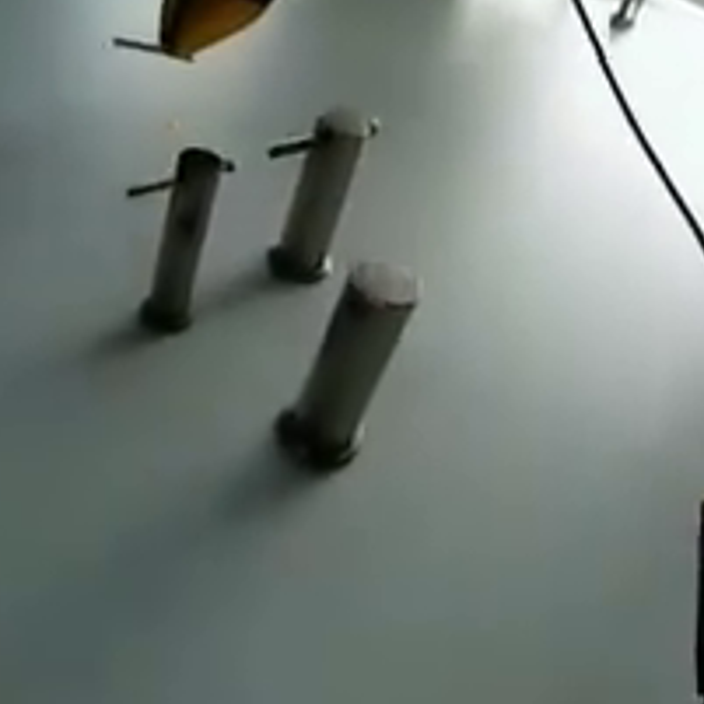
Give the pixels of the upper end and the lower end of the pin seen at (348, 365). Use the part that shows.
(391, 265) and (305, 463)
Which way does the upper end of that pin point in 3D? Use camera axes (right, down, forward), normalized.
x=0.30, y=-0.69, z=-0.66
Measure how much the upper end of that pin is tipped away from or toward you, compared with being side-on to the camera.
toward by 43 degrees
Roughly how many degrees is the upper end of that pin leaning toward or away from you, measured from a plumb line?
toward by 1 degree
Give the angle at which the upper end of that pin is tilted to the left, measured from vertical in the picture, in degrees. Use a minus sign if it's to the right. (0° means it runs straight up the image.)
-24
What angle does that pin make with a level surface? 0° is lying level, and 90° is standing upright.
89 degrees
